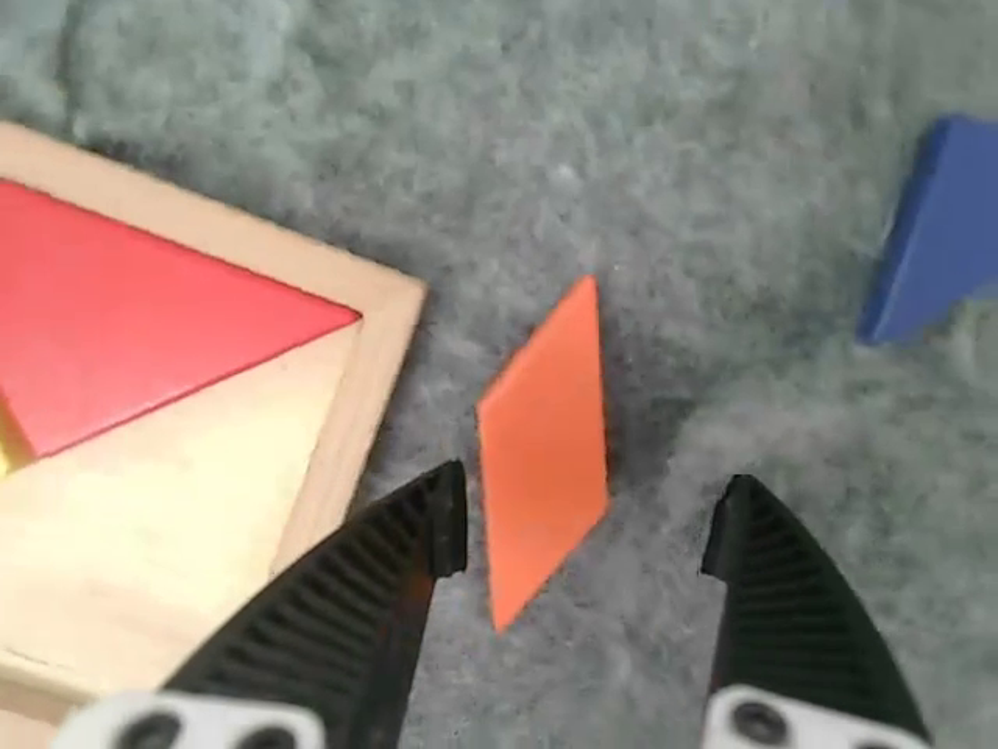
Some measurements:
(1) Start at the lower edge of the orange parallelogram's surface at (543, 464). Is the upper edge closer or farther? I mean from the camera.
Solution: Closer.
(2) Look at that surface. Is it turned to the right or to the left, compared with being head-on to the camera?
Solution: To the right.
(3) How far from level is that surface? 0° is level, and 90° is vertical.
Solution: 8°.
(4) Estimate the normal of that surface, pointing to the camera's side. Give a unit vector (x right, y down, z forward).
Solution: x=0.21, y=0.13, z=-0.97
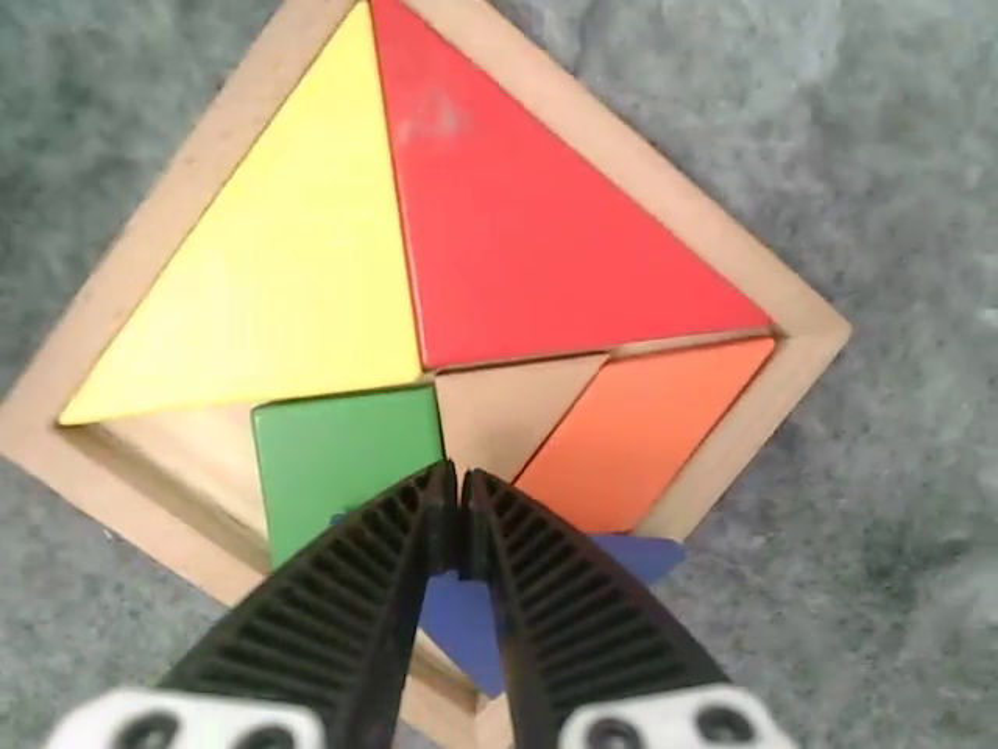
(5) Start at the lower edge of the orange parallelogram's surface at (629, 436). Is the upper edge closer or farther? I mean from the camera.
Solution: Closer.
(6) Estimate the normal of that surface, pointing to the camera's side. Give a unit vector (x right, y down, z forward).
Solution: x=0.05, y=0.17, z=-0.98
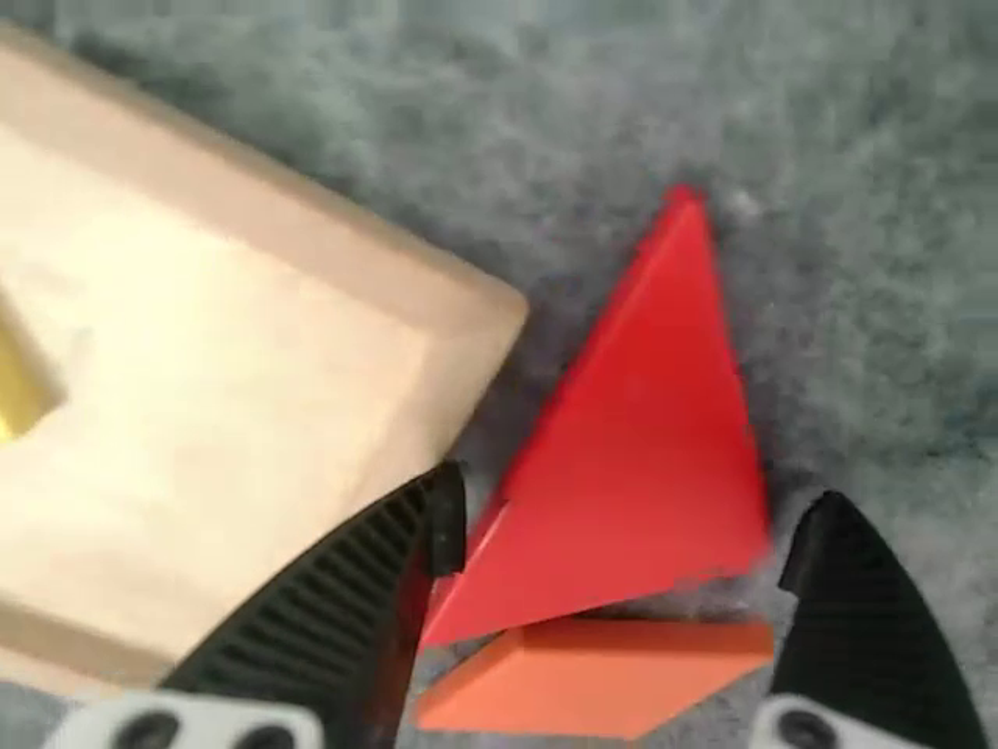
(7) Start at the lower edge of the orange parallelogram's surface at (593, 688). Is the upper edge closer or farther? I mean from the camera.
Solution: Closer.
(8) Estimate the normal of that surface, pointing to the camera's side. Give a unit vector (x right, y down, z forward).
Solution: x=-0.02, y=0.54, z=-0.84
